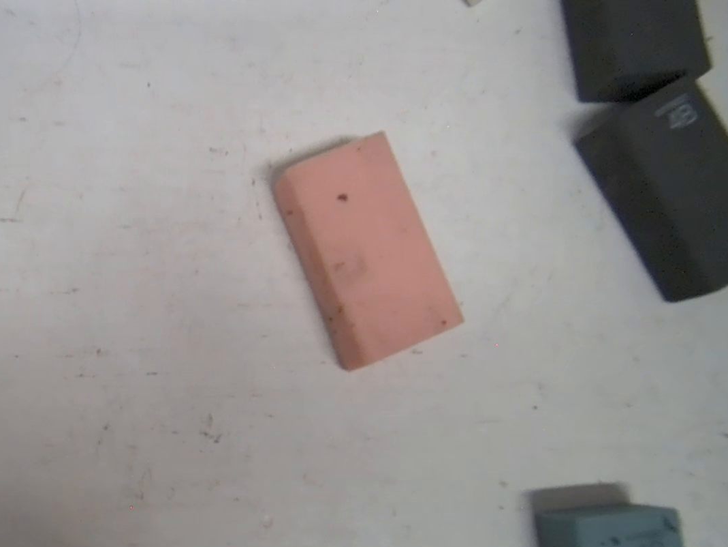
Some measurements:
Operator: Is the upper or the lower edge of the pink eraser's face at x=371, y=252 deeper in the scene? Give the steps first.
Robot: Normal (right, down, forward): [0.45, -0.30, -0.84]
Result: Upper.
